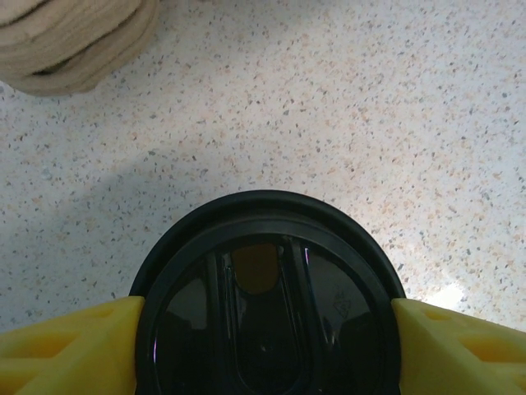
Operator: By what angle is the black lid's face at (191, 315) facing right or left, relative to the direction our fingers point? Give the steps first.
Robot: Normal (right, down, forward): [0.06, -0.15, -0.99]
Fingers: [0.02, -0.46, 0.89]
Result: 5 degrees right
